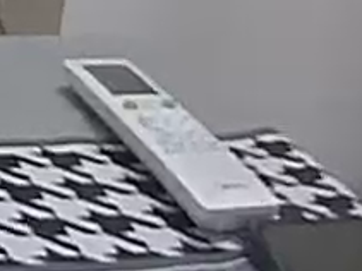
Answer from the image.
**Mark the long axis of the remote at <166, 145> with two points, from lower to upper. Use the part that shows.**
<252, 244> and <75, 49>

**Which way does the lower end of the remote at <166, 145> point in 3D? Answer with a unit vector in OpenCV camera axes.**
x=0.47, y=0.43, z=-0.77

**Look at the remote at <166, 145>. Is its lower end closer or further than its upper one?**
Closer

